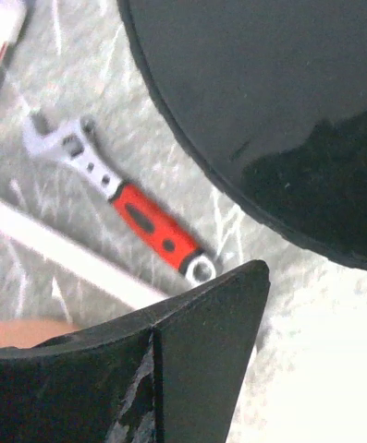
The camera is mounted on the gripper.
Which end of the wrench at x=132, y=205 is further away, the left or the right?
left
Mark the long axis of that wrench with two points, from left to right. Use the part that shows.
x=35, y=112 and x=210, y=281
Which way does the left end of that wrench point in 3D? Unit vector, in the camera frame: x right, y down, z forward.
x=-0.62, y=-0.67, z=0.42
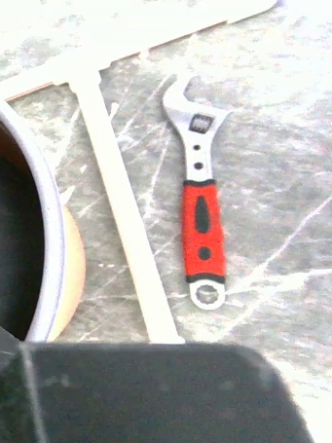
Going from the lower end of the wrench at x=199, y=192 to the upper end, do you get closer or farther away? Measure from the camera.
farther away
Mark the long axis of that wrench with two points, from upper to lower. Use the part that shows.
x=189, y=73 and x=208, y=309
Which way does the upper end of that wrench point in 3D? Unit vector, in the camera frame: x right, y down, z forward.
x=-0.06, y=-0.97, z=0.23
